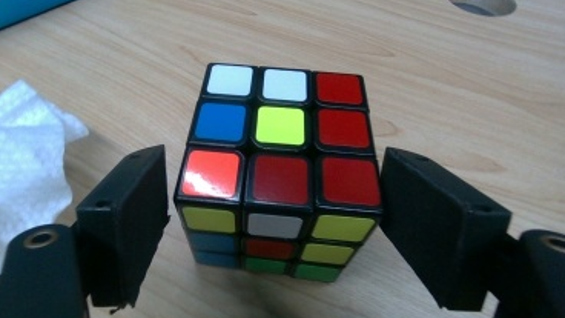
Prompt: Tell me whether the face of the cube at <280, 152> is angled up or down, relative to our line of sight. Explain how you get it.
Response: Normal (right, down, forward): x=0.11, y=-0.56, z=-0.82
Result: up

